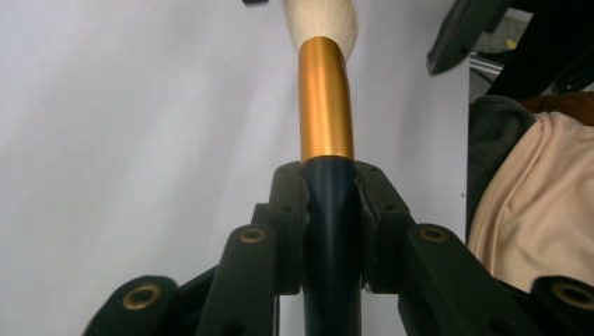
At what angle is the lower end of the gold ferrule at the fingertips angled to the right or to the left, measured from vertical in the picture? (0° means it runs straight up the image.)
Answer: 5 degrees right.
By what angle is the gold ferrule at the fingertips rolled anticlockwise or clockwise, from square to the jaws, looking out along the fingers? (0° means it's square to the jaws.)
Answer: 3 degrees anticlockwise.
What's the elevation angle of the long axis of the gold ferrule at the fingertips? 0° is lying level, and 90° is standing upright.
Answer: 5 degrees.
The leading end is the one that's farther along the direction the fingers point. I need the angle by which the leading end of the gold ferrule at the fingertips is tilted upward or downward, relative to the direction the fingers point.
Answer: 53 degrees up.
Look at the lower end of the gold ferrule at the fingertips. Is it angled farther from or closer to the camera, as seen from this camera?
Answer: Closer.
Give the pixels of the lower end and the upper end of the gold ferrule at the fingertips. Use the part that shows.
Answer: (330, 160) and (319, 37)
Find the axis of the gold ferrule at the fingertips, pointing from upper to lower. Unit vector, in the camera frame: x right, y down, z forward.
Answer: x=0.05, y=0.94, z=-0.33
